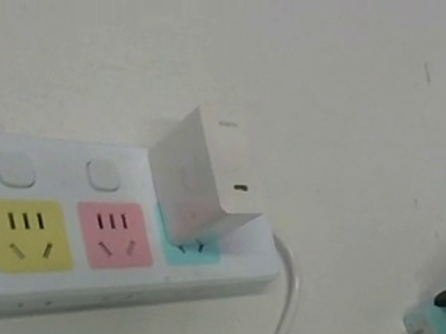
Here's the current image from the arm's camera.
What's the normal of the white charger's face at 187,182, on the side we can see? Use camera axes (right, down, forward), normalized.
[-0.81, 0.00, -0.59]
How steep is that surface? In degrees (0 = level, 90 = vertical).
88°
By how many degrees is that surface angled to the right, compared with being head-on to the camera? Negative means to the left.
-57
